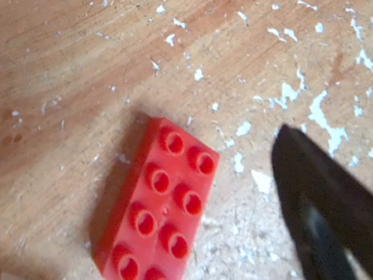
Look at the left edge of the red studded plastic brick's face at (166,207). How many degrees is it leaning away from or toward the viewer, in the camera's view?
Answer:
toward by 20°
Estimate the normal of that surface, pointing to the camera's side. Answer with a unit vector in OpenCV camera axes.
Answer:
(0.39, 0.01, -0.92)
